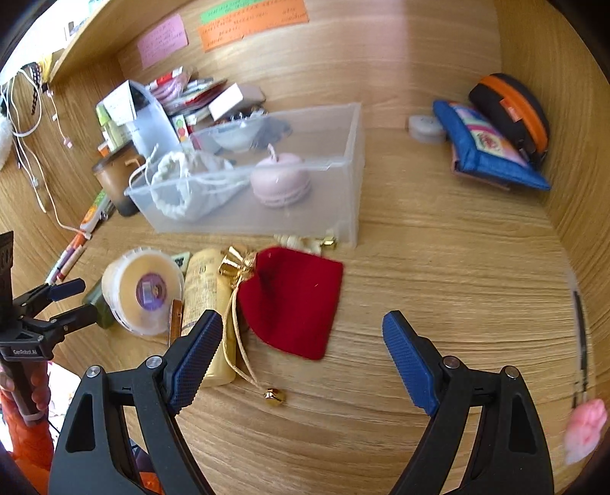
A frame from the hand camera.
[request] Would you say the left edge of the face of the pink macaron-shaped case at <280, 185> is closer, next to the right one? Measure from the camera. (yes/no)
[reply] no
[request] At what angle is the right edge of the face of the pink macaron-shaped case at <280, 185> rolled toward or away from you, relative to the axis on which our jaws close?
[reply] 15 degrees toward
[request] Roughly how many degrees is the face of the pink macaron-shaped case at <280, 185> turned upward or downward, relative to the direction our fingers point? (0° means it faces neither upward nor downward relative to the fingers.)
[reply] 42 degrees down
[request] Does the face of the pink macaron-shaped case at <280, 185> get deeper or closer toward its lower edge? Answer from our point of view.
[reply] deeper
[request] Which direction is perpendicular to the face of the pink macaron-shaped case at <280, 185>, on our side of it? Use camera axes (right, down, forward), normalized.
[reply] [-0.25, 0.79, -0.56]
